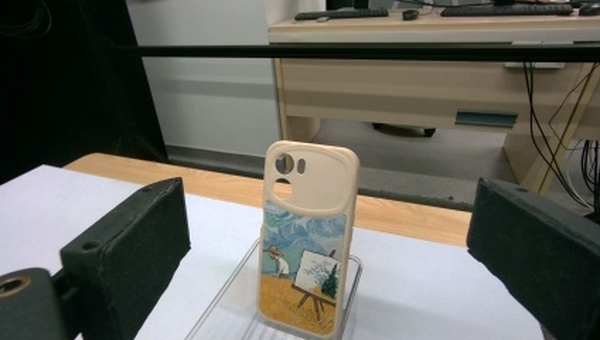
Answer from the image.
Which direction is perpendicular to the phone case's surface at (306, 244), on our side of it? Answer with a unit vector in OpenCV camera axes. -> [-0.36, 0.11, -0.92]
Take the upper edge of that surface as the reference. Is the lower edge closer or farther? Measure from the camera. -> Farther.
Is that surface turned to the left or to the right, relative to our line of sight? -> To the left.
